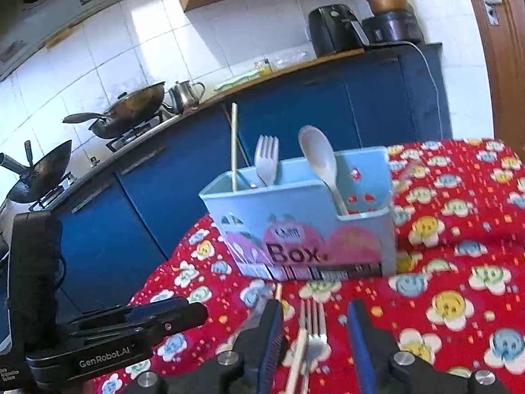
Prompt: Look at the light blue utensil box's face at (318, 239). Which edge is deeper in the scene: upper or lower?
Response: The lower edge

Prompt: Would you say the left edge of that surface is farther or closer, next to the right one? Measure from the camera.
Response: Farther

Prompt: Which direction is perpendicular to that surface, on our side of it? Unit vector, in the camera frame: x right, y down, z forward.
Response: x=-0.35, y=0.48, z=-0.80

